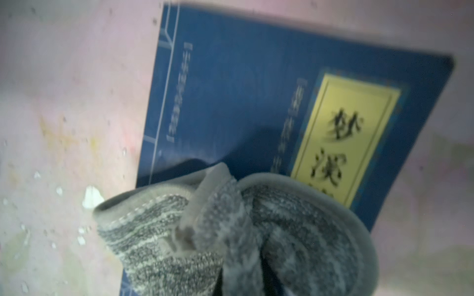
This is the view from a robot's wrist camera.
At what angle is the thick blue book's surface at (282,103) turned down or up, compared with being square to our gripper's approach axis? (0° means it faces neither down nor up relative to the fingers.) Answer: 23° up
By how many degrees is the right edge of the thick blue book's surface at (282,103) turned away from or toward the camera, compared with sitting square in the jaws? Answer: 9° toward the camera
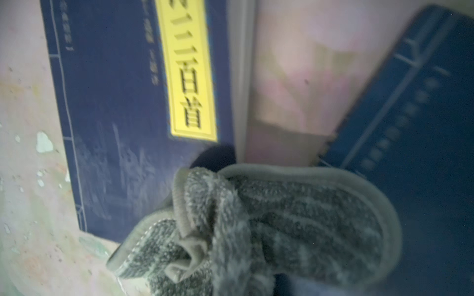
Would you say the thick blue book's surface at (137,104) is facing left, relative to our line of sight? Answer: Yep
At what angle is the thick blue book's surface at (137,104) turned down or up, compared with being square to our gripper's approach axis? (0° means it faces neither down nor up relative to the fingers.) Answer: 14° up
